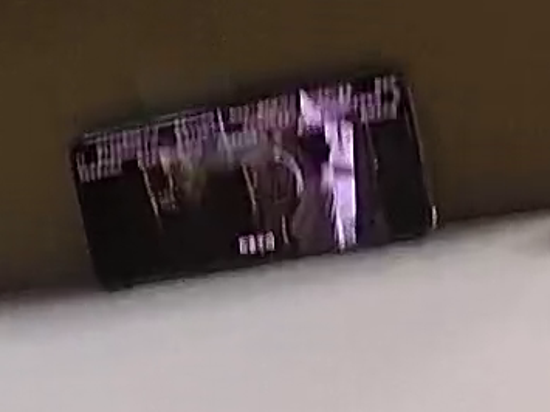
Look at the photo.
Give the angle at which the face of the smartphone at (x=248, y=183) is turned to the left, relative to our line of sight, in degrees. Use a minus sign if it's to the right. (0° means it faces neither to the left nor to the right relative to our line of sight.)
14
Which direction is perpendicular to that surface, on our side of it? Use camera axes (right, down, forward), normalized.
(-0.22, 0.02, -0.97)
